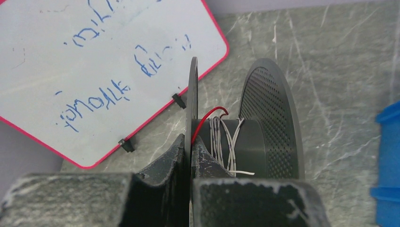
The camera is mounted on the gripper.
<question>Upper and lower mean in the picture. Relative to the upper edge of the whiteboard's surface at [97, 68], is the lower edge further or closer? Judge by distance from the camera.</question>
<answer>Further</answer>
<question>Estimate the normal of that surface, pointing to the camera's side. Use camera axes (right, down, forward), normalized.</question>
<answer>x=0.35, y=0.40, z=-0.85</answer>
